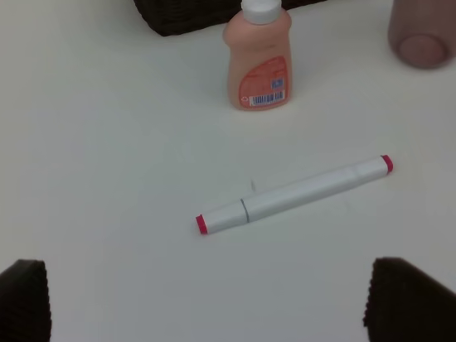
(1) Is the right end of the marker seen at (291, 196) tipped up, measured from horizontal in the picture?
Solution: yes
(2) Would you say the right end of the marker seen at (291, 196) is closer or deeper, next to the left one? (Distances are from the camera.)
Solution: deeper
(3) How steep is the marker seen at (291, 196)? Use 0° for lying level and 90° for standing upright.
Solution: 0 degrees
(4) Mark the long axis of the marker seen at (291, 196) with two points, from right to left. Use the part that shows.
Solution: (392, 163) and (198, 228)
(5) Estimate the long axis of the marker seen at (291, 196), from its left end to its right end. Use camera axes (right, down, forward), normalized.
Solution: [0.94, -0.31, 0.15]
